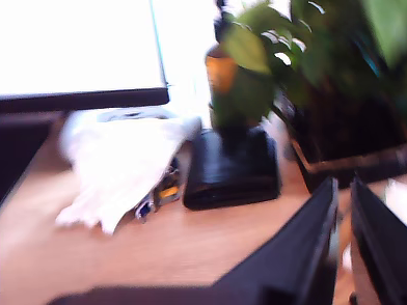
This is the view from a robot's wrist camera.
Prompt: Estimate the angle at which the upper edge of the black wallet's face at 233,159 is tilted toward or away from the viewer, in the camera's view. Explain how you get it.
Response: Normal (right, down, forward): (-0.10, -0.80, -0.59)
Result: 52 degrees away

